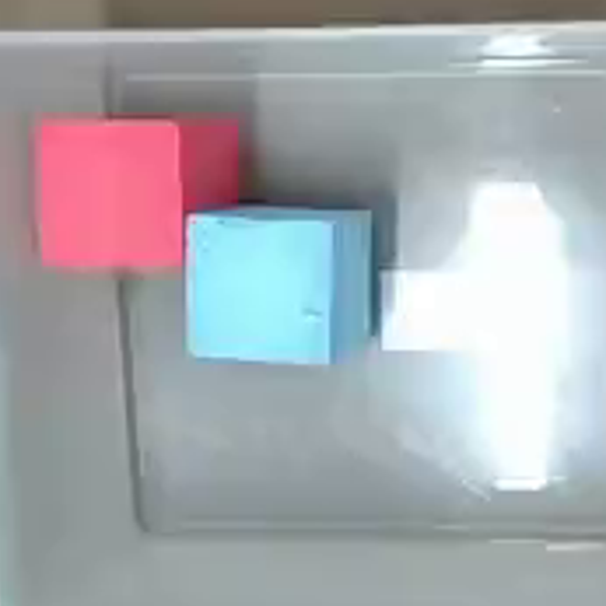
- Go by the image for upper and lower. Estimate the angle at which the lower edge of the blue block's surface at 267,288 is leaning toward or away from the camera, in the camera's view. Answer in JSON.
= {"direction": "away", "degrees": 7}
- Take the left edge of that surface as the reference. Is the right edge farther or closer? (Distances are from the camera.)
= Closer
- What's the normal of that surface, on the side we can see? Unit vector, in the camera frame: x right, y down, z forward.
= (-0.33, 0.13, -0.94)
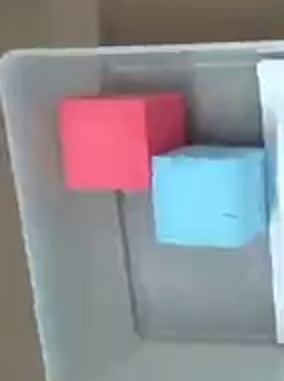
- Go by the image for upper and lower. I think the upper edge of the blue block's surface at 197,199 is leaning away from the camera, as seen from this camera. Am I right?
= No
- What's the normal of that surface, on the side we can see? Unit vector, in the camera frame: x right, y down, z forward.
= (-0.43, 0.20, -0.88)
